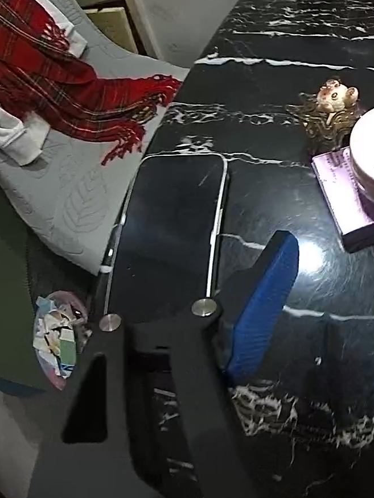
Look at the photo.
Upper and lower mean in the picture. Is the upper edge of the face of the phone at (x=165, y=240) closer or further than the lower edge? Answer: further
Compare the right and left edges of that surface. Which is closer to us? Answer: right
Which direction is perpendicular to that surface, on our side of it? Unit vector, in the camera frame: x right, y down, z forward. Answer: [-0.43, -0.35, -0.83]
